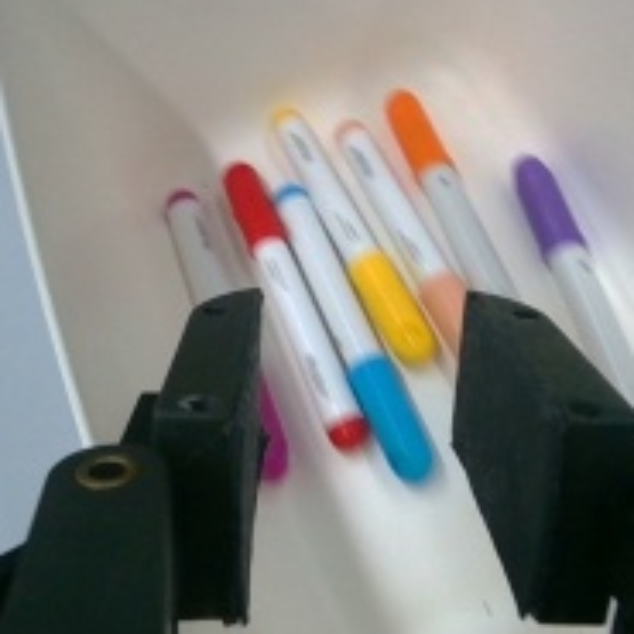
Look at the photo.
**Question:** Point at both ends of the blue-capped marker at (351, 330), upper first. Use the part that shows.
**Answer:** (282, 186) and (421, 479)

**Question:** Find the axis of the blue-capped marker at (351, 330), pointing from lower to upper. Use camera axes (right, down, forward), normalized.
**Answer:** x=-0.37, y=-0.81, z=0.45

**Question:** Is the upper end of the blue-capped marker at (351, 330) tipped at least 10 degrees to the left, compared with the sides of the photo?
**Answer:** Yes.

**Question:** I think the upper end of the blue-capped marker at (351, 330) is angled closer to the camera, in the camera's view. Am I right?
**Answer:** No.

